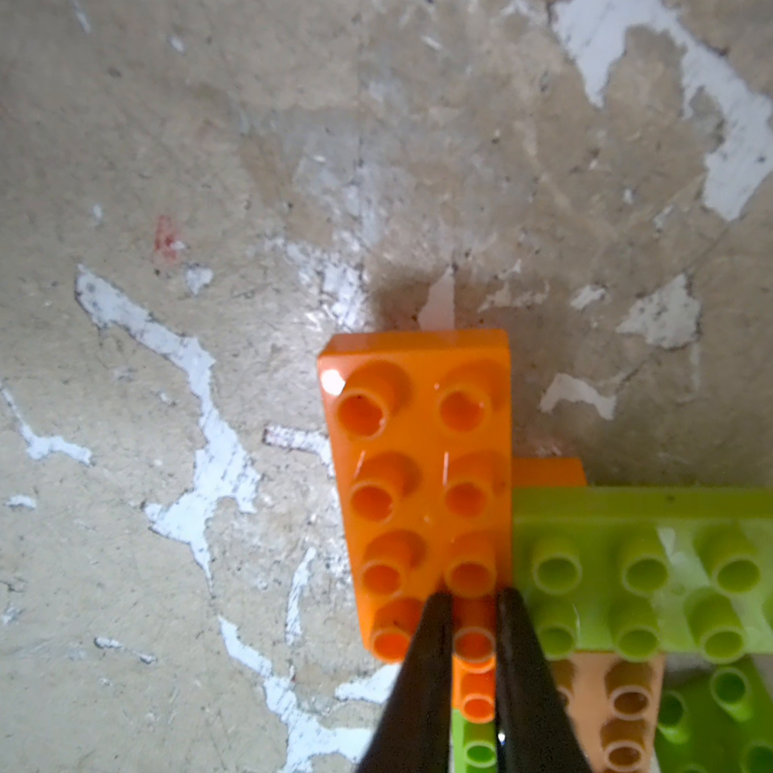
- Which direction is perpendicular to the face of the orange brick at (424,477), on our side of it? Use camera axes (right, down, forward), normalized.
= x=-0.17, y=0.41, z=-0.90
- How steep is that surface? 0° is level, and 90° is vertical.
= 2°.
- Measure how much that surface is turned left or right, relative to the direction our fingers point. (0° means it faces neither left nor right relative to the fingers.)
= 0°.
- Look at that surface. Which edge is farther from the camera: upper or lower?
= The lower edge.
